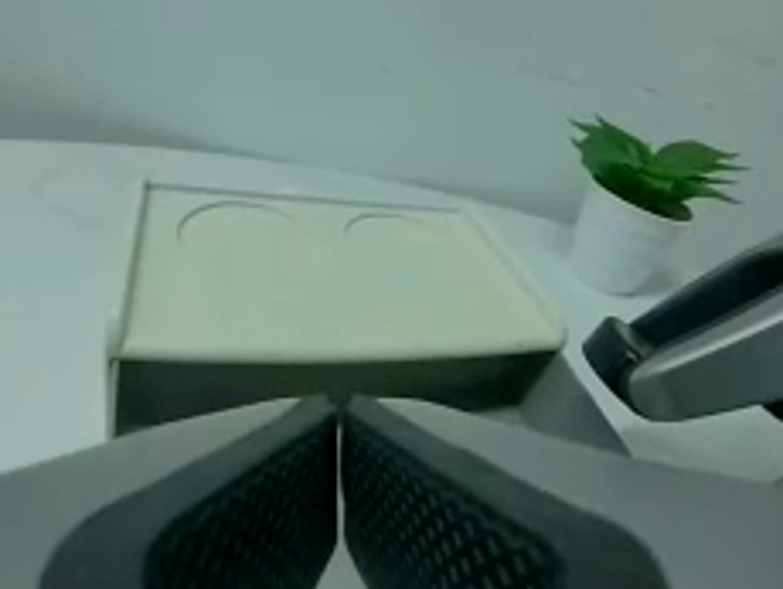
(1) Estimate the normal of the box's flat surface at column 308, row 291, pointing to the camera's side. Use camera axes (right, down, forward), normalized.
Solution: (0.29, -0.74, -0.60)
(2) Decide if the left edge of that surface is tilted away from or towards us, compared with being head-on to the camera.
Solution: towards
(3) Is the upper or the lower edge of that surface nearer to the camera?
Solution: lower
